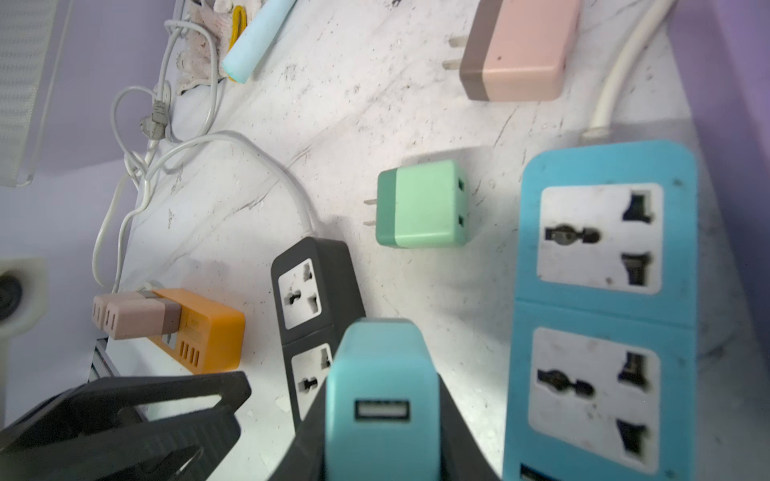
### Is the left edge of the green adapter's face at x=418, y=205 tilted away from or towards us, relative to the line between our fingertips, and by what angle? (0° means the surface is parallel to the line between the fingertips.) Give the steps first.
Normal (right, down, forward): x=-0.49, y=-0.11, z=-0.86
Line between the fingertips: x=1.00, y=0.00, z=0.03
Result: away from us by 31 degrees

